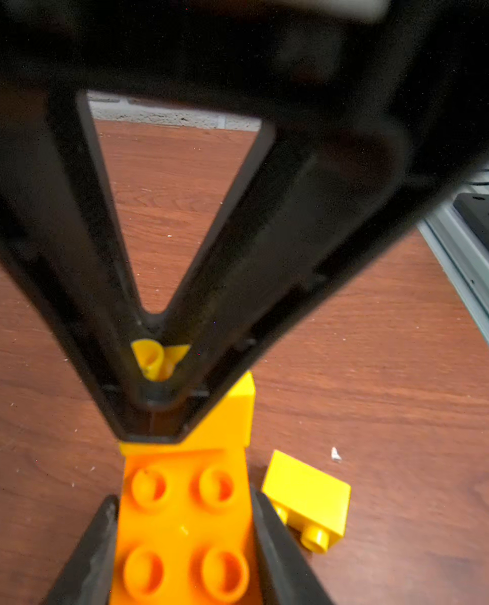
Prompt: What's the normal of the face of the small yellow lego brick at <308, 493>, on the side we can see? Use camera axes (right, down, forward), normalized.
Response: [0.17, -0.73, -0.66]

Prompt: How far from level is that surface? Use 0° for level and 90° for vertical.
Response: 3 deg

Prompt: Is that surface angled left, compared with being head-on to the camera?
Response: No

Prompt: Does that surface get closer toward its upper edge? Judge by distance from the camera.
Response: No

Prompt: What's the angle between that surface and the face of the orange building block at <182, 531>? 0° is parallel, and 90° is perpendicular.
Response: 6 deg

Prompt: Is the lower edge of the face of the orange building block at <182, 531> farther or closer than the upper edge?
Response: Closer

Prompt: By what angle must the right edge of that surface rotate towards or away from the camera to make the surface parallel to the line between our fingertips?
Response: Turn it away from the camera by 2 deg

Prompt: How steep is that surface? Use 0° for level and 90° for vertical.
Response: 3 deg

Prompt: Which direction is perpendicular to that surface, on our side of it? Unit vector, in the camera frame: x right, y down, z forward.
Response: [0.08, -0.75, -0.66]

